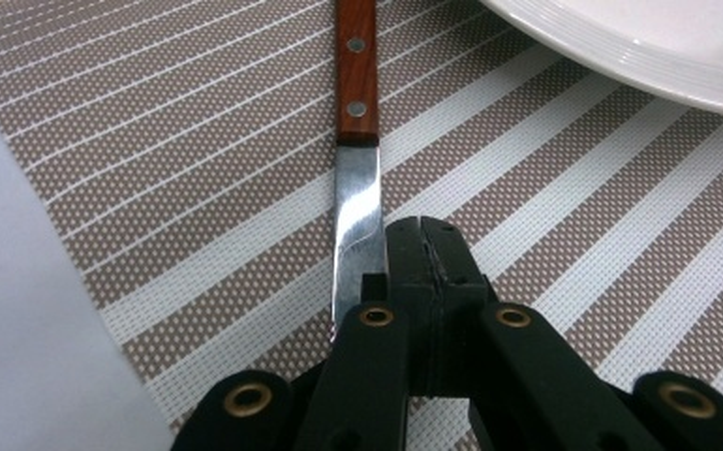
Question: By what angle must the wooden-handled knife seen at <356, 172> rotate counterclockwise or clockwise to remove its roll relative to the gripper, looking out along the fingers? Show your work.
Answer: Ends: upper <358, 0>; lower <356, 329>
Axis, lower to upper (right, down, forward): [0.00, -0.94, 0.35]
Fingers: [0.05, -0.30, 0.95]
Result: Turn it 1° clockwise.

